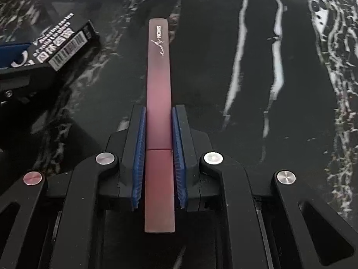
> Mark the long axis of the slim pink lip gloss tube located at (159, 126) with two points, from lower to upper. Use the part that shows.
(160, 232) and (157, 18)
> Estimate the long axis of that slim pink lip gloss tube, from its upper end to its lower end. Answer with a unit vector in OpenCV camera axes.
x=0.05, y=0.96, z=-0.27
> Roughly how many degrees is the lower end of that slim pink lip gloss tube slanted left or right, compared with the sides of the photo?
Right by 1 degree
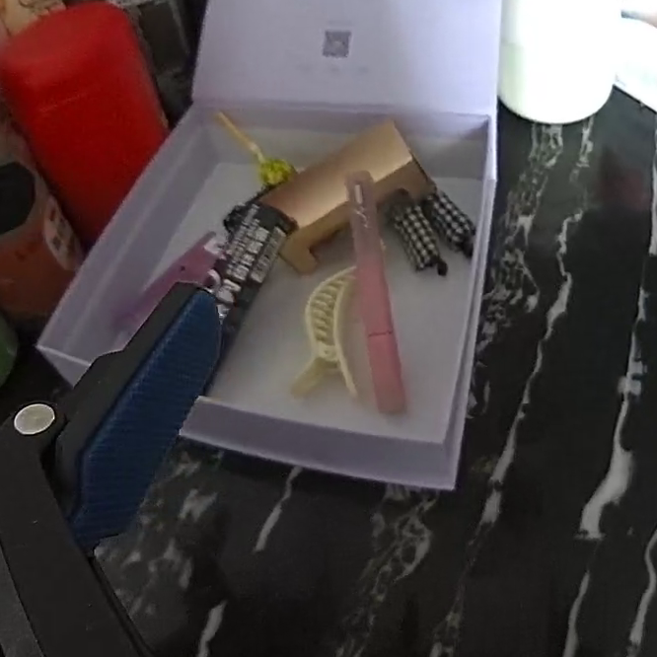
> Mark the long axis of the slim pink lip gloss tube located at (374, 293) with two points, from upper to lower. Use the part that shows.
(358, 171) and (392, 414)
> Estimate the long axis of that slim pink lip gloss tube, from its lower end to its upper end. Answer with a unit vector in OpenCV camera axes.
x=-0.10, y=-0.98, z=0.15
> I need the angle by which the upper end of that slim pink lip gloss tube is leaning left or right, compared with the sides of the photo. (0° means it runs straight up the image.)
Left by 8 degrees
